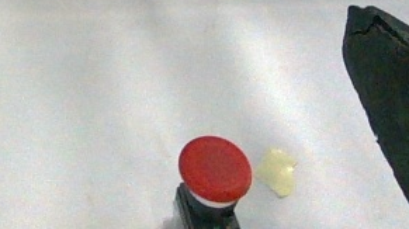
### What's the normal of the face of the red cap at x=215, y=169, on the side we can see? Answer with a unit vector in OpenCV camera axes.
[0.06, -0.60, -0.80]

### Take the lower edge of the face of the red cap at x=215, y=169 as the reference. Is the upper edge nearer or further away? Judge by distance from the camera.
further away

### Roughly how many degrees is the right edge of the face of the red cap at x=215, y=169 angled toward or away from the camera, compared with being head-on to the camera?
away from the camera by 5°

